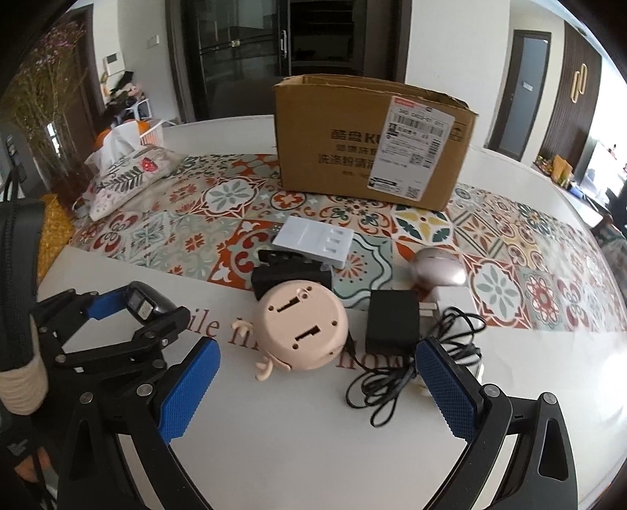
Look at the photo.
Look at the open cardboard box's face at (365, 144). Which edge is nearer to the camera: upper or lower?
Upper.
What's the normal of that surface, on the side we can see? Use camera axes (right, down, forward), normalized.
[-0.16, 0.74, -0.66]
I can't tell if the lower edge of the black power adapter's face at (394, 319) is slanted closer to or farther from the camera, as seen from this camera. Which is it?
Closer.
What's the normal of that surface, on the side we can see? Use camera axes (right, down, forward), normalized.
[-0.20, -0.68, -0.71]
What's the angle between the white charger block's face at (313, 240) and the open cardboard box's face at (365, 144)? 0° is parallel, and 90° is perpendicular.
90°.
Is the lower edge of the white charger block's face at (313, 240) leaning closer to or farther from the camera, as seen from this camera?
Closer.
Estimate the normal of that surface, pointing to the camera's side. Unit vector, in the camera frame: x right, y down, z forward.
[0.01, -0.66, -0.75]
